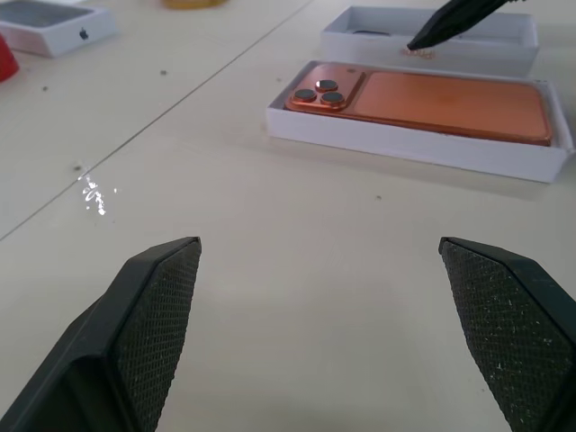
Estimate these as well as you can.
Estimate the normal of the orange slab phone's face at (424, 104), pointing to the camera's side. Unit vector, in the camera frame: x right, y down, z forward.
[-0.05, -0.72, -0.70]

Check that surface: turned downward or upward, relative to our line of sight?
up

